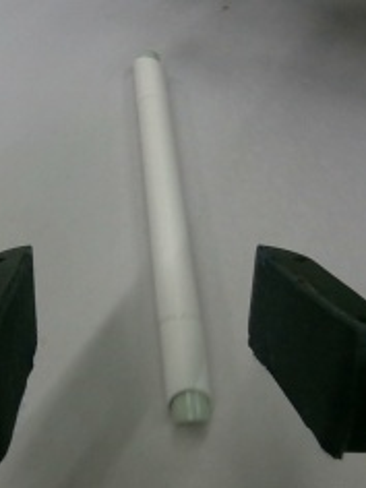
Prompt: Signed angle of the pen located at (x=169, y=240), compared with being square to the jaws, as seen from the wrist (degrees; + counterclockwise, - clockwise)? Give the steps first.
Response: Ends: upper (x=146, y=56); lower (x=192, y=425)
Axis, lower to upper (right, down, forward): (-0.12, -0.89, 0.44)
Fingers: (-0.16, -0.29, 0.94)
Result: 4

